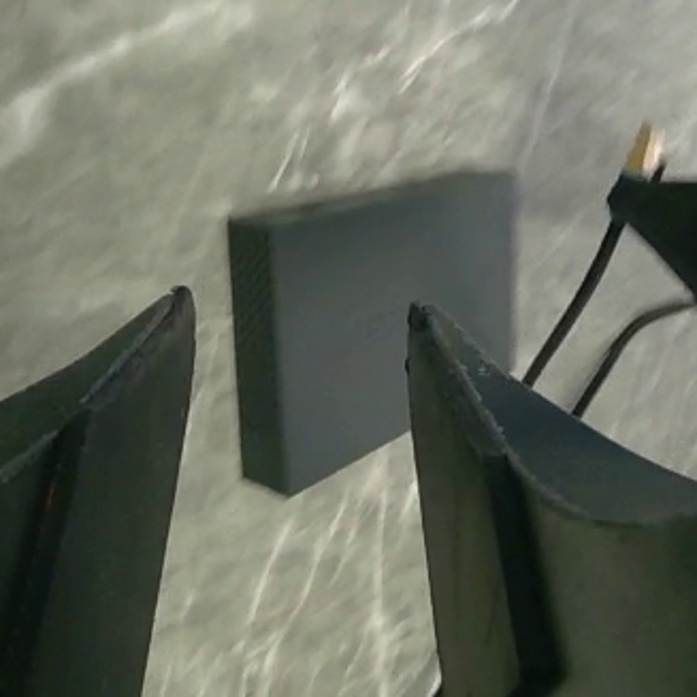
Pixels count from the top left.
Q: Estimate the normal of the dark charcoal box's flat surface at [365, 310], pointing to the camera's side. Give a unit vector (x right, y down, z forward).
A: [0.75, 0.20, -0.63]
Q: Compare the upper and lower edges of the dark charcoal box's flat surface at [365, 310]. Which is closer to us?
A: Upper.
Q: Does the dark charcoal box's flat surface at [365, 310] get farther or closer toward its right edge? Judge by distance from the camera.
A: Farther.
